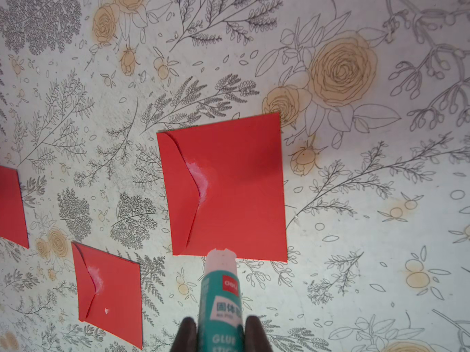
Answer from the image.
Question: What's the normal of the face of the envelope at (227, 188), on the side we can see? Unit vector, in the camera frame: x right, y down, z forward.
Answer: x=-0.29, y=0.13, z=-0.95

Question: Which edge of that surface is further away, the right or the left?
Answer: Left.

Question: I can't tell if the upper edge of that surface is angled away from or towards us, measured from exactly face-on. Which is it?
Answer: Towards.

